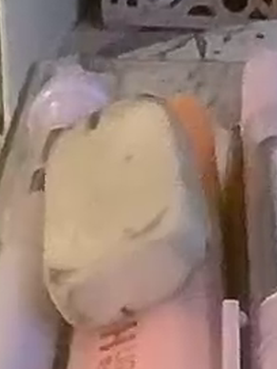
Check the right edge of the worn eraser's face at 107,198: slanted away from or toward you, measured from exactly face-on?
toward me

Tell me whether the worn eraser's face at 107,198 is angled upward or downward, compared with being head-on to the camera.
upward

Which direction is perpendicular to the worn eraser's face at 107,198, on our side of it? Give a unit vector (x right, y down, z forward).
x=-0.40, y=-0.74, z=-0.54

